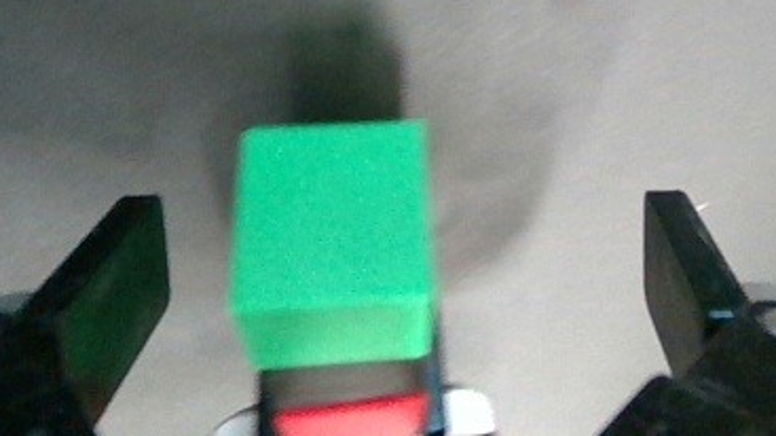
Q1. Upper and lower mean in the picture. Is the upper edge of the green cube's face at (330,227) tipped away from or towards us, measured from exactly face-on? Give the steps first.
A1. Normal (right, down, forward): x=0.01, y=-0.44, z=-0.90
Result: Away

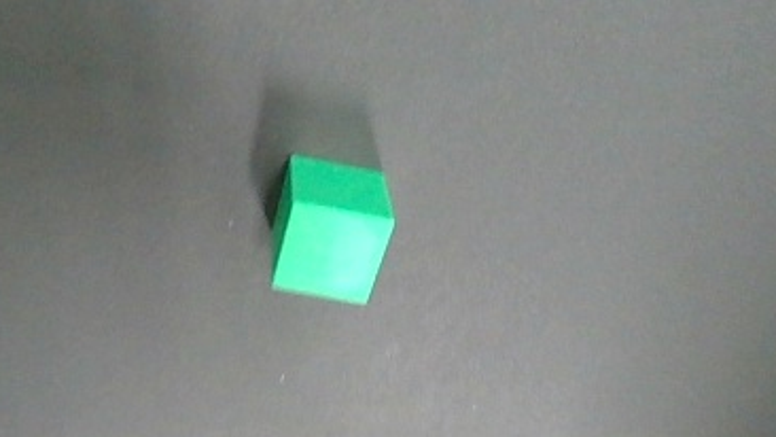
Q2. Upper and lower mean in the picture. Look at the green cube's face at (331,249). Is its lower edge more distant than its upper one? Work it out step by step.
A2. Normal (right, down, forward): x=0.12, y=0.49, z=-0.86
Result: Yes

